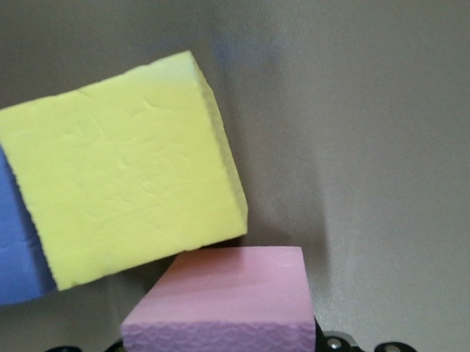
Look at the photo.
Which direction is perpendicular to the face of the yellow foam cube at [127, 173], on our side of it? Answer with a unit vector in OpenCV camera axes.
[-0.04, 0.03, -1.00]
